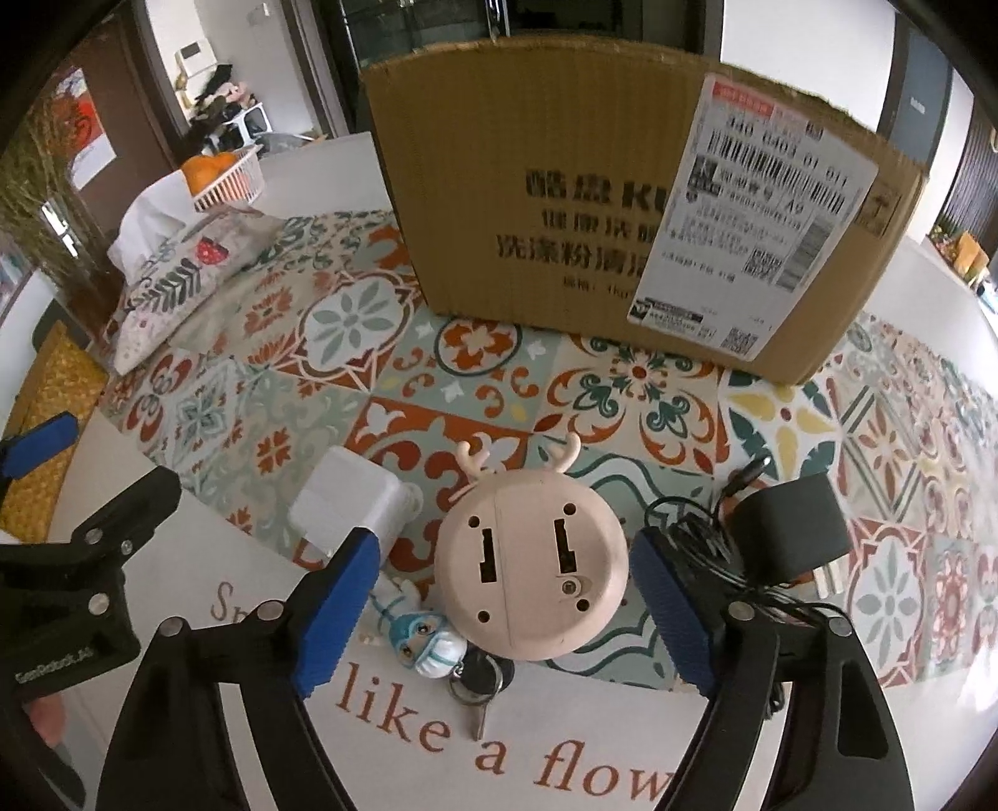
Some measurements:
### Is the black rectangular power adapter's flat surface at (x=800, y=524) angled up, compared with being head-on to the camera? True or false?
True.

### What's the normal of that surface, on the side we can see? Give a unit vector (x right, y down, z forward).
[-0.11, -0.57, -0.82]

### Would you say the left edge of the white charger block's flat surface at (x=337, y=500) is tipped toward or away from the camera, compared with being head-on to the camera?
Away from the camera.

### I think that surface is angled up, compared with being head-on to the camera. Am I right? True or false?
True.

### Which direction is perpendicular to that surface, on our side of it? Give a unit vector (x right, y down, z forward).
[-0.13, -0.53, -0.84]

